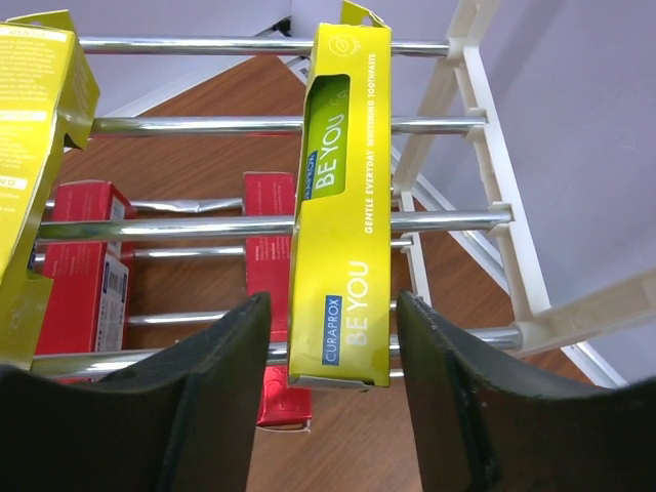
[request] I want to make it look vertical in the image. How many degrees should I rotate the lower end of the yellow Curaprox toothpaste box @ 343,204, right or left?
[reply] Turn it 3° right.
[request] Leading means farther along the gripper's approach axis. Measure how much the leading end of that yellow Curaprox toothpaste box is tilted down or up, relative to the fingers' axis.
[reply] 16° up.
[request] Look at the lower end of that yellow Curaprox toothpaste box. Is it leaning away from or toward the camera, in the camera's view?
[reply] Toward.
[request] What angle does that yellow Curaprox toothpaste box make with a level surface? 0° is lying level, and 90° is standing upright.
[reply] 0°.
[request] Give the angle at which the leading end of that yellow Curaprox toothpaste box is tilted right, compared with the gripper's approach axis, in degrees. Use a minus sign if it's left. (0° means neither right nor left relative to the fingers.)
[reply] 3
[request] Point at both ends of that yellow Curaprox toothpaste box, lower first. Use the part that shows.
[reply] 334,387 and 353,2
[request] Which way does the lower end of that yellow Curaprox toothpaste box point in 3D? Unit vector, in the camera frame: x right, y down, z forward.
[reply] (-0.06, 0.91, -0.41)
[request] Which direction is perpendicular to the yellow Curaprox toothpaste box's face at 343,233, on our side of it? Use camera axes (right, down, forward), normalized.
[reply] (0.00, -0.40, -0.92)
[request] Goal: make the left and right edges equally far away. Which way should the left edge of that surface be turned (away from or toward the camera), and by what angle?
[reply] Turn it 3° away from the camera.
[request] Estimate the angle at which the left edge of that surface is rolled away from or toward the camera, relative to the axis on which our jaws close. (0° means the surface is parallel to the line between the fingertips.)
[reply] 1° toward.
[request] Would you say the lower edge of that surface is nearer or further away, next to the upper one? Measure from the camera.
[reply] Nearer.
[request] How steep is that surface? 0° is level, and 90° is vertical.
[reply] 5°.
